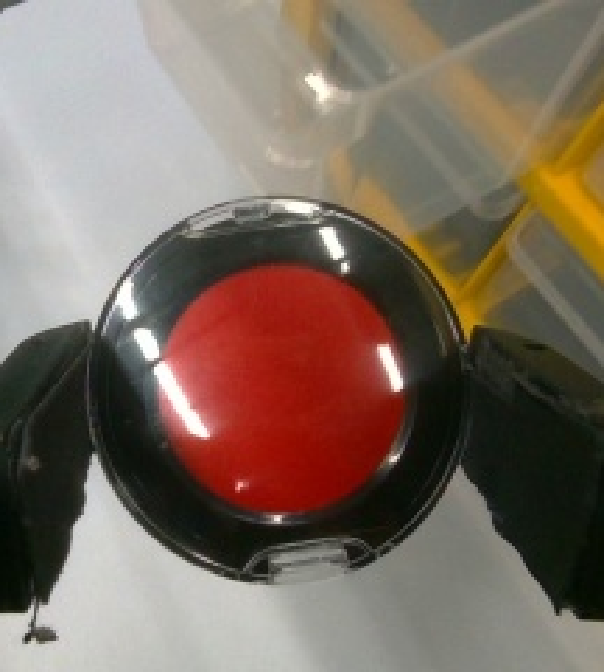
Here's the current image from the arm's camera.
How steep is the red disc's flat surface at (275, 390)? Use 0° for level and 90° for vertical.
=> 18 degrees.
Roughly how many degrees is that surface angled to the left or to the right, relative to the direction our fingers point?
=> To the left by 1 degree.
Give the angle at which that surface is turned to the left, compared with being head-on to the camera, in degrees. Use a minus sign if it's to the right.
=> -5
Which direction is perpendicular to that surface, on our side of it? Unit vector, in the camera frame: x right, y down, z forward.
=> [0.13, -0.06, -0.99]
